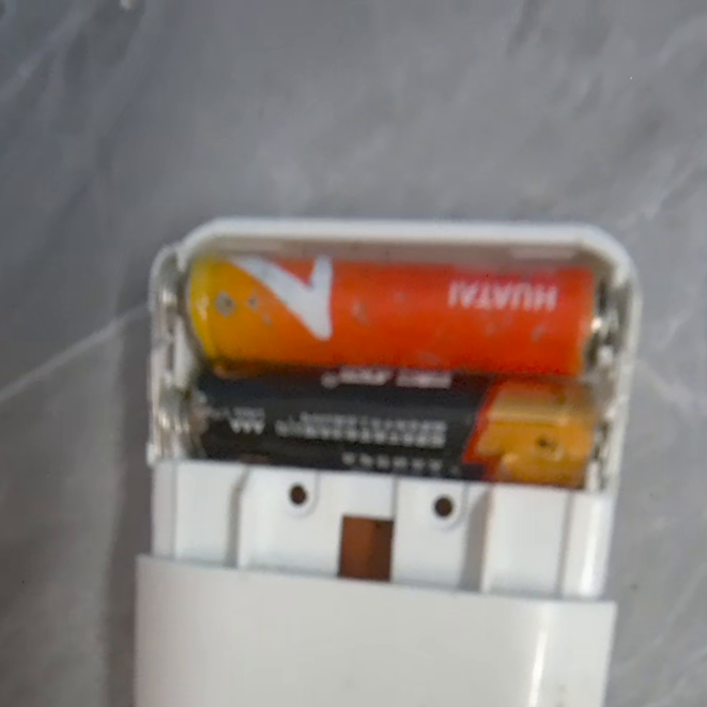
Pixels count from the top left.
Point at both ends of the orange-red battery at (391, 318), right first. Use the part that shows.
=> (600, 325) and (186, 310)
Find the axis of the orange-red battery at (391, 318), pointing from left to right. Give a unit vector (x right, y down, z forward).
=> (0.98, 0.04, -0.19)
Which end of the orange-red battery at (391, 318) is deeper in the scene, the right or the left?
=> Left
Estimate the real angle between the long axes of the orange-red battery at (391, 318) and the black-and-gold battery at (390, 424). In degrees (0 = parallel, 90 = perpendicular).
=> 0 degrees
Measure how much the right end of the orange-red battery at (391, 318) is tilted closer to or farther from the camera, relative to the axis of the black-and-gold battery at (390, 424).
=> 0 degrees
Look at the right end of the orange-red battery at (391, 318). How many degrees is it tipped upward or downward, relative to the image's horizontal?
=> Down by 2 degrees
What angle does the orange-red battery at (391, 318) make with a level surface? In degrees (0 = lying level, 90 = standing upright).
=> 1 degree
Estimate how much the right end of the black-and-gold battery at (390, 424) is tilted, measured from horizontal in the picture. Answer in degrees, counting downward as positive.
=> 3
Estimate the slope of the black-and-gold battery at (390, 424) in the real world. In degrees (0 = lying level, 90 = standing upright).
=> 1 degree
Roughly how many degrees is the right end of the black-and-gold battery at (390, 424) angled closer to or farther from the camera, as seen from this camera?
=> Closer by 8 degrees
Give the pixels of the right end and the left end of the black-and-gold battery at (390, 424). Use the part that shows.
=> (596, 436) and (189, 413)
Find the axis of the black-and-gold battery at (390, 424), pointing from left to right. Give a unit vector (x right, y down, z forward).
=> (0.98, 0.03, -0.18)
